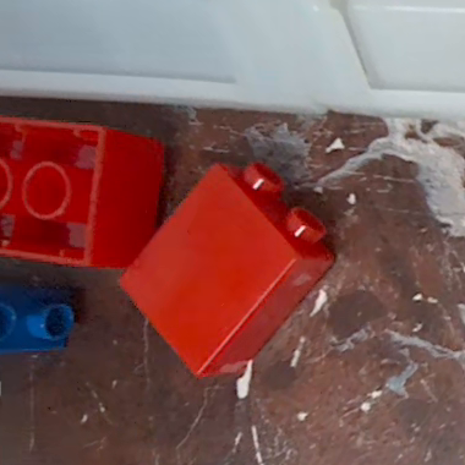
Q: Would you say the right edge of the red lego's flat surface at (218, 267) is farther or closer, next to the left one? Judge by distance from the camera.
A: closer
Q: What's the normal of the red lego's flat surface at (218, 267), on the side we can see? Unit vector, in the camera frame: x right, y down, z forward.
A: (-0.60, -0.07, -0.80)
